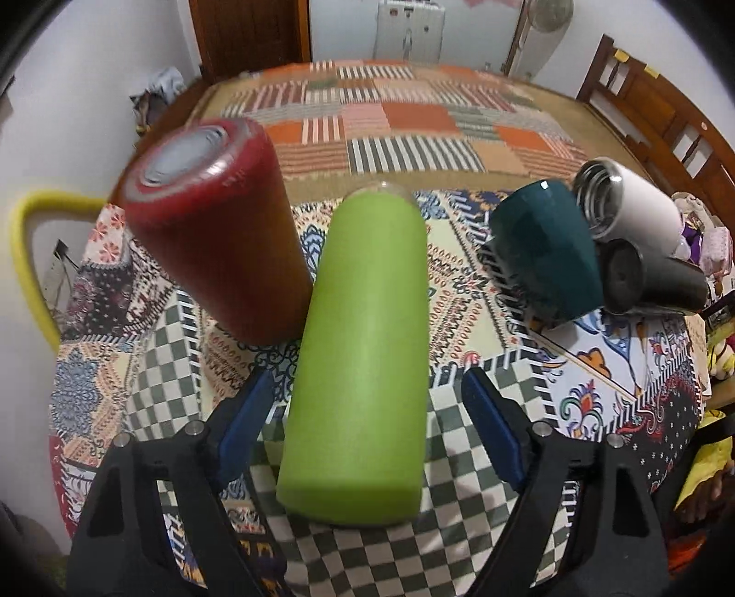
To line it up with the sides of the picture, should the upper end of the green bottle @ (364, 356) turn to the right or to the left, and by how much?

Turn it left by 6 degrees

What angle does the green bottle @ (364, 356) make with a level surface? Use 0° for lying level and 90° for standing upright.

3 degrees

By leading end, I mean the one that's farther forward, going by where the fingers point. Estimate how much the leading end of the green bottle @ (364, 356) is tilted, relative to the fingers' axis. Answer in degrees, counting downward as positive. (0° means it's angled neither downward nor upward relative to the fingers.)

-45

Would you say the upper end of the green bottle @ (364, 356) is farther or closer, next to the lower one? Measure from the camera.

Farther

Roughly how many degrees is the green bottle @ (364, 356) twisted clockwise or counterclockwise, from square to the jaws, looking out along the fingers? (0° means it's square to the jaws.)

CW by 8 degrees

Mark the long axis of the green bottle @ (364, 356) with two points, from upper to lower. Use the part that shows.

(382, 184) and (346, 526)

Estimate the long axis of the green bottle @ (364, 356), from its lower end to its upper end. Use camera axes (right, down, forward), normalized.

[0.09, -0.87, 0.48]

